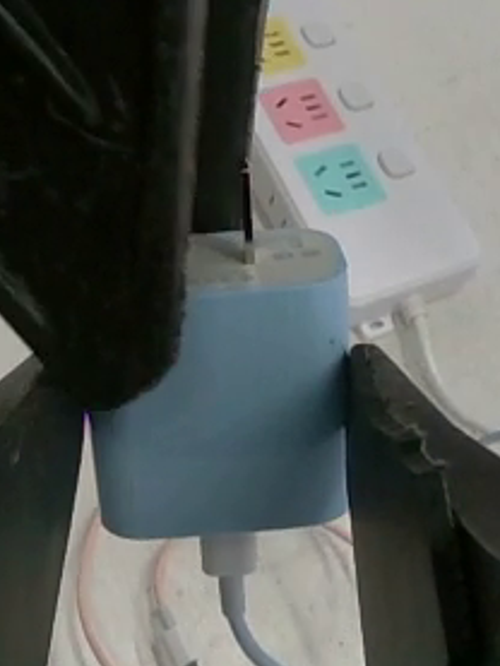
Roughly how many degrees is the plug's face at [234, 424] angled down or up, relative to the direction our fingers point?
up by 36 degrees
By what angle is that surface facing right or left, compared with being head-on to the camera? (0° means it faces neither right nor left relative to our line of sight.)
right by 2 degrees
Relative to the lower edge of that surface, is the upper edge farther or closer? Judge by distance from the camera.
closer
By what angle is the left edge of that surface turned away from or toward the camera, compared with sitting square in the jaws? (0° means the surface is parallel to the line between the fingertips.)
toward by 3 degrees
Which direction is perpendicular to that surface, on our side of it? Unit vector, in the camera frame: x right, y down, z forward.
x=0.05, y=0.34, z=-0.94
